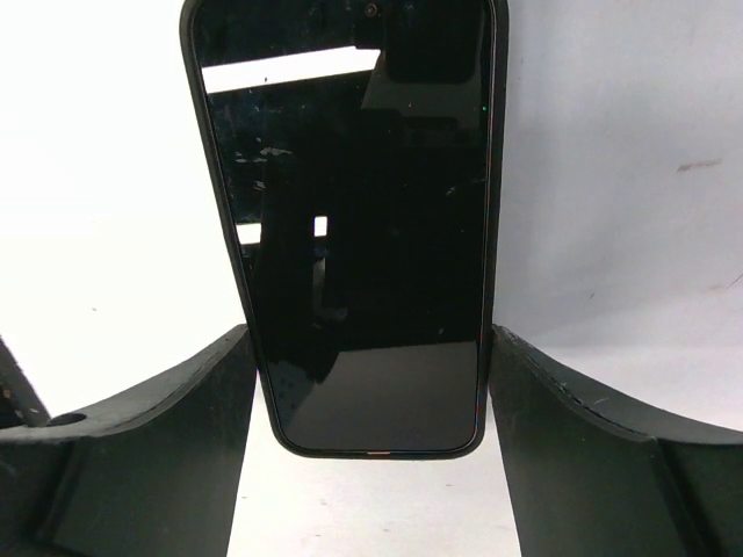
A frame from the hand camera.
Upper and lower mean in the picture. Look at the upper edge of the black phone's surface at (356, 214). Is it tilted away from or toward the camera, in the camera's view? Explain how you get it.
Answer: Normal (right, down, forward): [-0.07, 0.44, -0.89]
Result: toward the camera
